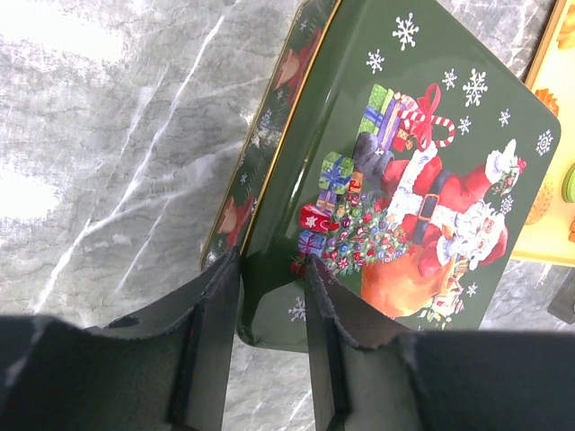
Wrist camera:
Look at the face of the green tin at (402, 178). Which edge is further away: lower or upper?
Lower.
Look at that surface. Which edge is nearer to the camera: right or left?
Left.
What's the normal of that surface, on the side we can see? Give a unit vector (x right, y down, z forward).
x=0.44, y=0.24, z=-0.86
